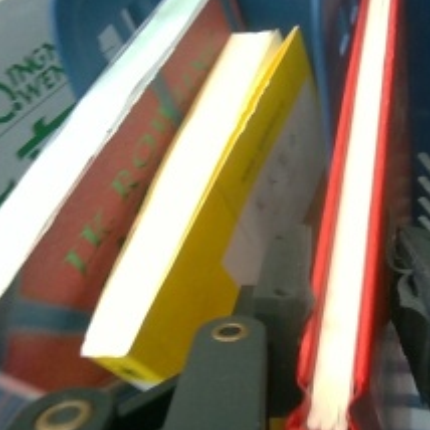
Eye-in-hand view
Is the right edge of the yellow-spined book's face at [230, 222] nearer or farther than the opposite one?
Farther
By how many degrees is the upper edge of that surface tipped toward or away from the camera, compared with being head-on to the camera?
Toward by 6 degrees
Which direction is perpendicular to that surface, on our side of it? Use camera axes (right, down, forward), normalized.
[0.82, 0.05, -0.57]
